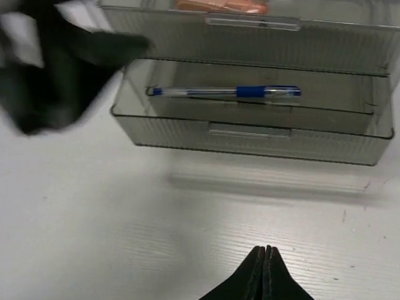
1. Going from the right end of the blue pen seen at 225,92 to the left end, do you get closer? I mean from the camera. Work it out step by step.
Ends: left 146,92; right 300,91
Axis, right to left (right, down, forward): x=-0.97, y=0.02, z=0.25
Result: nope
